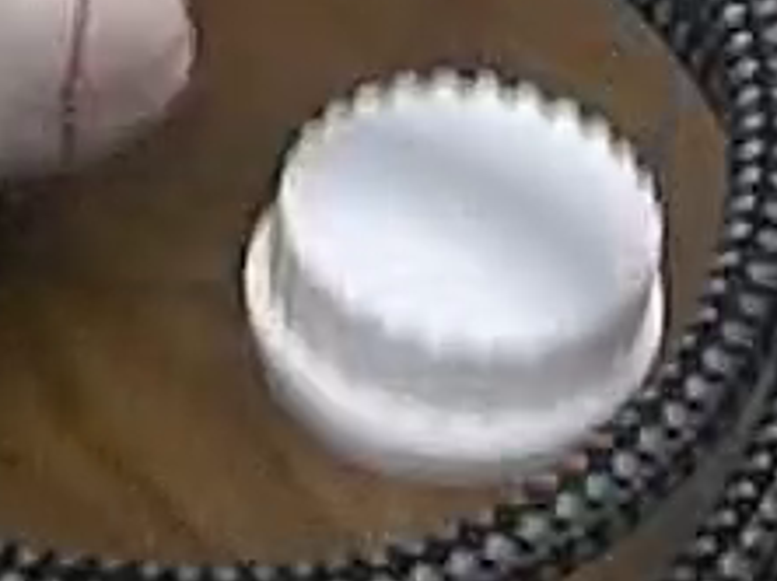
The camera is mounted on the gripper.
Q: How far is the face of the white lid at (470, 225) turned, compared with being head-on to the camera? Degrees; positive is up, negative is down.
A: 42
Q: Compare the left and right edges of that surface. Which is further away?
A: Right.
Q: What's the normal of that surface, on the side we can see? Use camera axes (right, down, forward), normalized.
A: [0.14, -0.64, -0.75]
